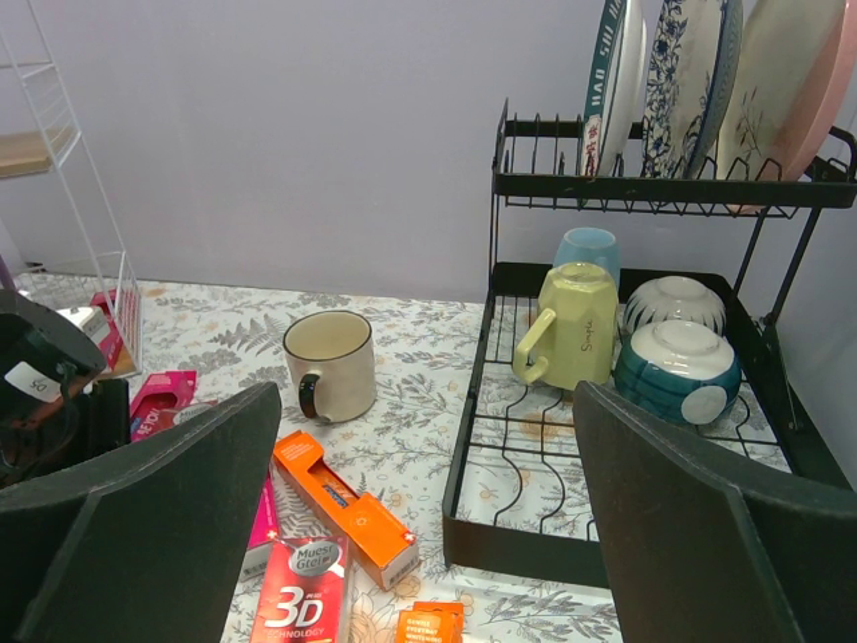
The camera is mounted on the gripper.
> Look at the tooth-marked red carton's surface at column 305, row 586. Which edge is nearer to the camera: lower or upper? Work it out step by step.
Normal (right, down, forward): (-0.03, -0.85, -0.53)
Result: lower
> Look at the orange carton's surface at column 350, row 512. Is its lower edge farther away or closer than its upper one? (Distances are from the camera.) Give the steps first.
Normal (right, down, forward): (-0.07, -0.84, -0.54)
Result: closer
